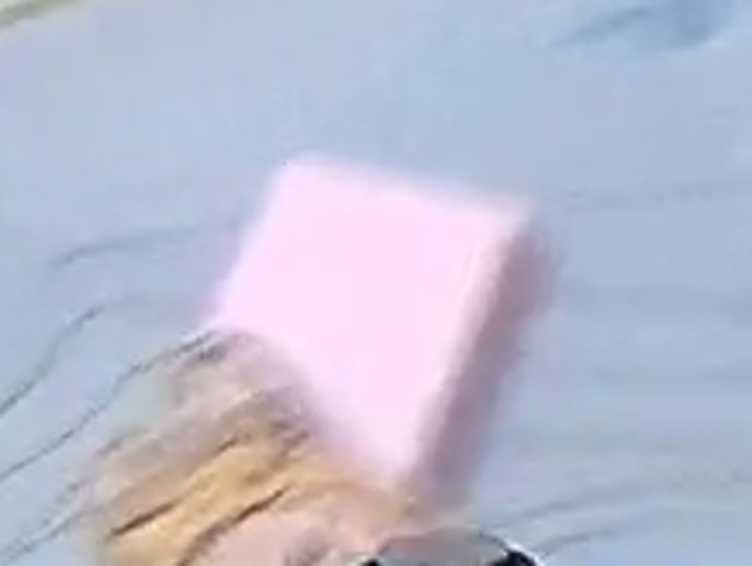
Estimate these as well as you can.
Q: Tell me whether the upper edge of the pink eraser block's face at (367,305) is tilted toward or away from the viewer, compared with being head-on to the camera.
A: away
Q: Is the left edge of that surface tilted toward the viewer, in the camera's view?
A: no
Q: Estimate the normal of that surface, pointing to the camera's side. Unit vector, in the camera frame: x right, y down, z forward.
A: x=-0.42, y=-0.55, z=-0.72
